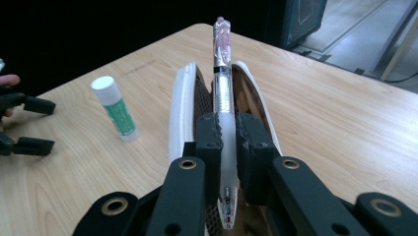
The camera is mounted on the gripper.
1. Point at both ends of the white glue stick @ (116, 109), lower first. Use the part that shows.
(132, 140) and (100, 77)
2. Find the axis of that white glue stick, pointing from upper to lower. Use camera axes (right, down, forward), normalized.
x=0.08, y=0.71, z=0.70
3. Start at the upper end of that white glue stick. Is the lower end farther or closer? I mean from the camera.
farther
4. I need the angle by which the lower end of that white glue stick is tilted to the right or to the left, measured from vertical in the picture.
right by 27°
